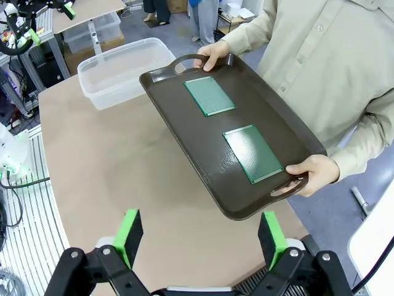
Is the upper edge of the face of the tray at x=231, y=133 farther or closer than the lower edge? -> Farther.
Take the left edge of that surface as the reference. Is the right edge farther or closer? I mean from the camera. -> Farther.
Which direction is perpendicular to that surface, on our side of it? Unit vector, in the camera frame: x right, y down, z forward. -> [0.09, -0.52, -0.85]
